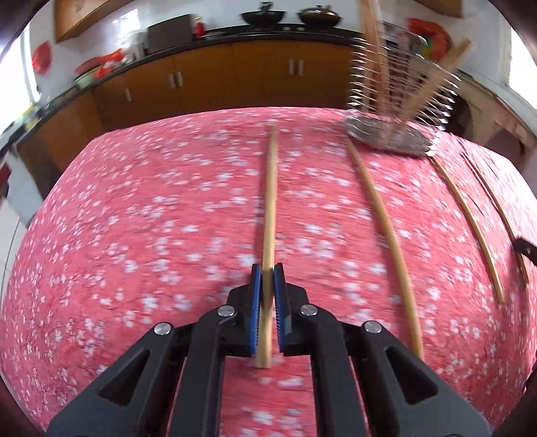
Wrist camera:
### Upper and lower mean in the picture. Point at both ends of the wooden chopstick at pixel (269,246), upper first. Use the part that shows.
(273,124) and (264,368)

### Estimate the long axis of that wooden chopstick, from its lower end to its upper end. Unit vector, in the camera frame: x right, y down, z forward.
[0.03, -0.77, 0.64]

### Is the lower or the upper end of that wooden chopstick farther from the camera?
The upper end.

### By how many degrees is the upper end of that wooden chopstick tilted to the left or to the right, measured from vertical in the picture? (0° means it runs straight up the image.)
2° to the right.

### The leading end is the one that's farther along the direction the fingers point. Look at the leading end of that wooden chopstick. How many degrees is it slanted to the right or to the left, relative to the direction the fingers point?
3° to the right.

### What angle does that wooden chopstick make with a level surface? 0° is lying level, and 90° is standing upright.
1°.

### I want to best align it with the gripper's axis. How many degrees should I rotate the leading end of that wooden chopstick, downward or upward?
Turn it 35° downward.

